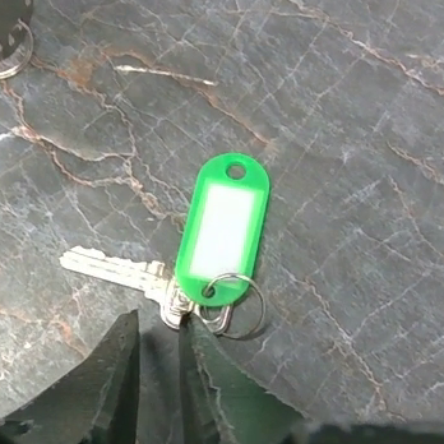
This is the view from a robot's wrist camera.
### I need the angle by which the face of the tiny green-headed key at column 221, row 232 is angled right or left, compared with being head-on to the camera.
2° right.

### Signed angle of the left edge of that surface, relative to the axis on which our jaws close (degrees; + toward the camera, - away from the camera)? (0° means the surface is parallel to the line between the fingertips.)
-4

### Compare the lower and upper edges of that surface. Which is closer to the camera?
Lower.

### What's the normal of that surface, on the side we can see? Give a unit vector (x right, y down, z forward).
(0.03, -0.37, -0.93)

